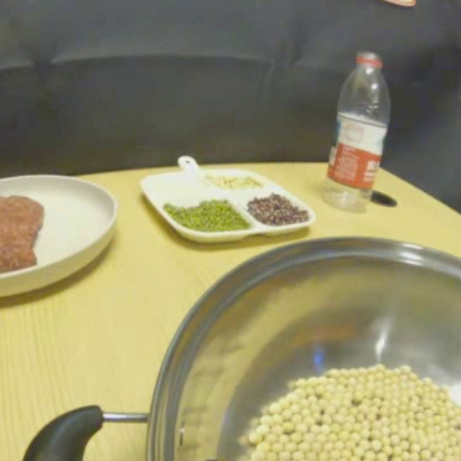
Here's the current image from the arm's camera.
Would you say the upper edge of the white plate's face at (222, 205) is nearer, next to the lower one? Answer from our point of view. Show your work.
Normal (right, down, forward): (0.13, -0.85, -0.51)
Result: no
